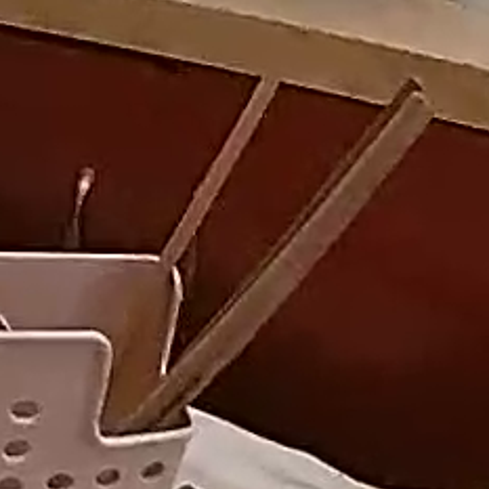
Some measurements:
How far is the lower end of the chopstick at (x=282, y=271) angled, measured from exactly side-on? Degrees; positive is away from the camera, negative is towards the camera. 7
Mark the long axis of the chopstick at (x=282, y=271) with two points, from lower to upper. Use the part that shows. (x=127, y=442) and (x=429, y=94)
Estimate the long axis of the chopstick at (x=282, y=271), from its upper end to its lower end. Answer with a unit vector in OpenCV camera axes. (-0.66, 0.74, 0.12)
